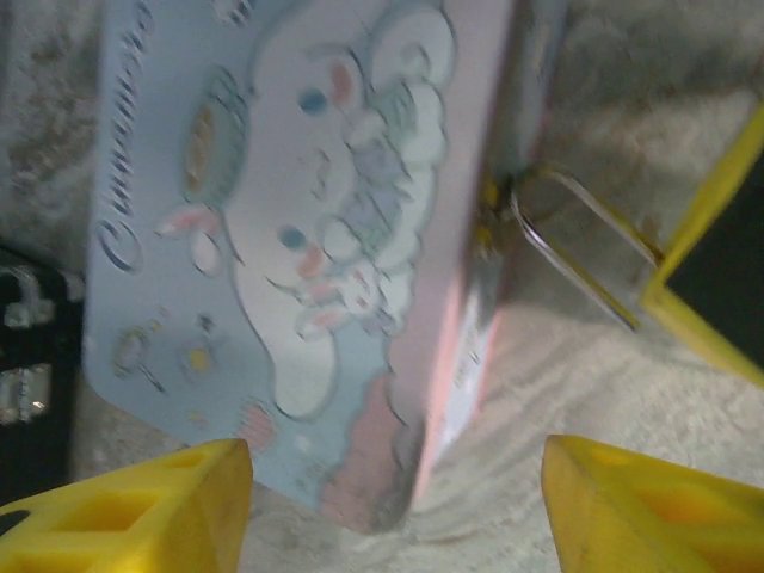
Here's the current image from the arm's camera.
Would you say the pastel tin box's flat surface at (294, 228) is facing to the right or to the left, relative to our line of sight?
Left
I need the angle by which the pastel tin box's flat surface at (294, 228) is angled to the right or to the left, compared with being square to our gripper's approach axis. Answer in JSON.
{"direction": "left", "degrees": 24}
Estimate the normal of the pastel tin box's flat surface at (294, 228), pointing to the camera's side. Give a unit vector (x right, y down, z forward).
(-0.41, 0.09, -0.91)
